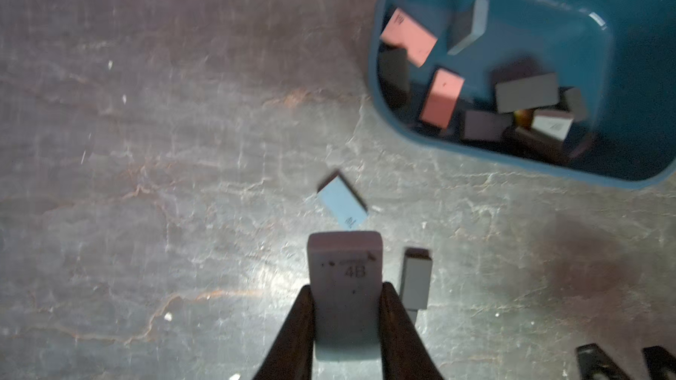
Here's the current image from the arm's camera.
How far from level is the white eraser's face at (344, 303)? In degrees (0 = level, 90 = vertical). 11°
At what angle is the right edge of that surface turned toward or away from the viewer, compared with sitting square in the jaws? 1° away
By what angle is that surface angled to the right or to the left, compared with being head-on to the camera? 0°
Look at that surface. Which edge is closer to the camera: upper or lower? upper
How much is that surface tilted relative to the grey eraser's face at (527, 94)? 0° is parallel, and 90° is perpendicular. 18°
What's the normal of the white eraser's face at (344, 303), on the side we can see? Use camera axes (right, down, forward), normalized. [-0.02, 0.34, -0.94]
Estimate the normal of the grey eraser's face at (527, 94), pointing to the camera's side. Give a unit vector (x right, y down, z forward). [-0.33, 0.32, -0.89]
